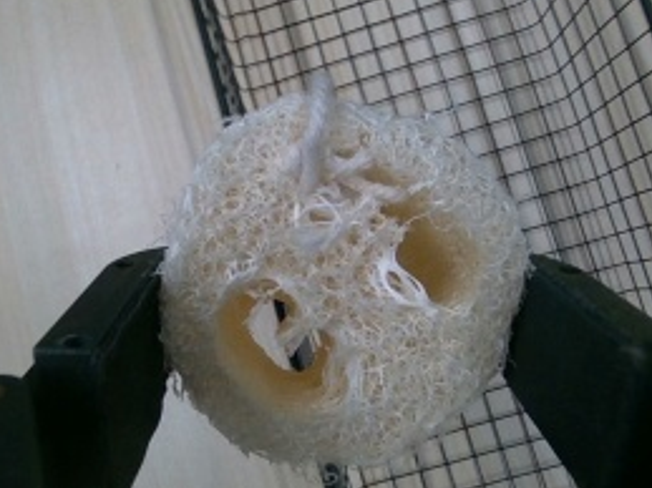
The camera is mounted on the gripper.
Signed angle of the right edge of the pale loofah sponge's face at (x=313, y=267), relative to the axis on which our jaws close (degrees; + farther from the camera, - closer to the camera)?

1

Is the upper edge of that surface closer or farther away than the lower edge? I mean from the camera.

Closer

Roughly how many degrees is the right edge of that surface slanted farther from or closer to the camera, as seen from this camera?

Farther from the camera by 5°

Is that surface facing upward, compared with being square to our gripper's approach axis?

Yes

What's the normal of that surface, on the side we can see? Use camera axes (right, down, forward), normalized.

[0.11, 0.12, -0.99]

